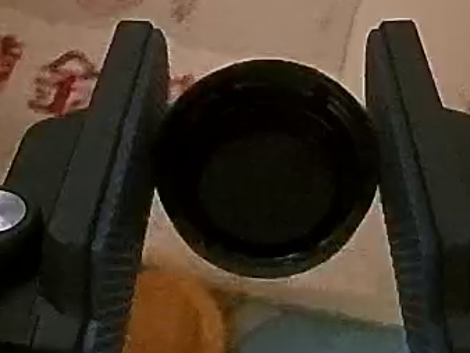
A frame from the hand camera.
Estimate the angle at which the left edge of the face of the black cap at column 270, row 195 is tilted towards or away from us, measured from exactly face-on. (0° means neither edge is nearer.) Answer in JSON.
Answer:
{"direction": "away", "degrees": 1}
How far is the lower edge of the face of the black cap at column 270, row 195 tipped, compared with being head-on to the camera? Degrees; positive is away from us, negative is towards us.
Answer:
6
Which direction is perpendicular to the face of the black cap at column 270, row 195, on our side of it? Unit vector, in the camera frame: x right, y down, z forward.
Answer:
x=-0.06, y=0.08, z=-0.99
